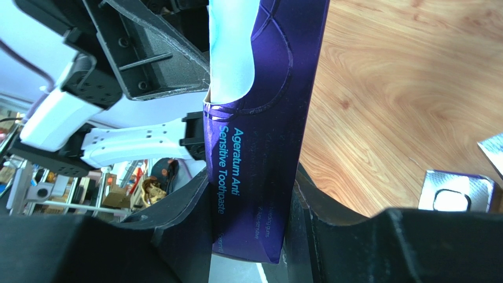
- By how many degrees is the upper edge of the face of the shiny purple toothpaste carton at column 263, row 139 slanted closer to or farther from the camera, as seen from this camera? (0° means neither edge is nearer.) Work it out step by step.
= Normal (right, down, forward): [-0.13, 0.42, -0.90]
Result: 25° closer to the camera
